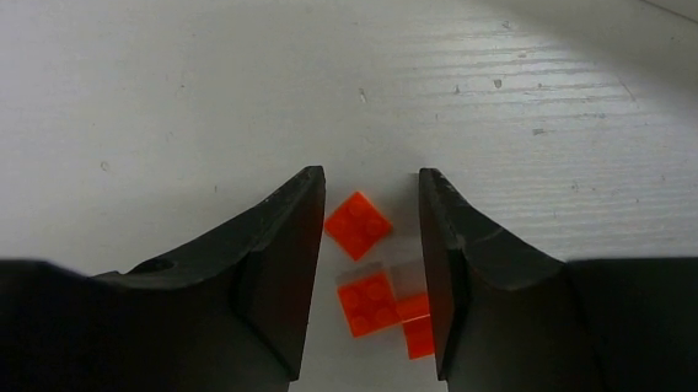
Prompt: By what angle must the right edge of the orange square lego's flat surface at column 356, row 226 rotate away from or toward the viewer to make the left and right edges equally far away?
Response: Turn it away from the viewer by 6°.

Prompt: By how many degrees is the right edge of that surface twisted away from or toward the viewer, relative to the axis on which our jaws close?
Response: Toward by 1°.

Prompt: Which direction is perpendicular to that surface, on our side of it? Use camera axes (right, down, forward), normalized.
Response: (-0.12, 0.08, -0.99)

